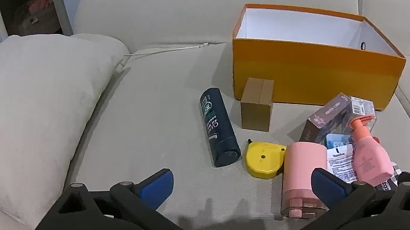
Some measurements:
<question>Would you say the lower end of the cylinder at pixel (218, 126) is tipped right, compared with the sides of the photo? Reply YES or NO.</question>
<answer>YES</answer>
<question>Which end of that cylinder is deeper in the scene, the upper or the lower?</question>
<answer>The upper end.</answer>
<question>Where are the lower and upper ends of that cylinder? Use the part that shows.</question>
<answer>(228, 165) and (208, 88)</answer>
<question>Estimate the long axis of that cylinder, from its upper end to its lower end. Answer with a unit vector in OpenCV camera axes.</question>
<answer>[0.16, 0.72, -0.68]</answer>
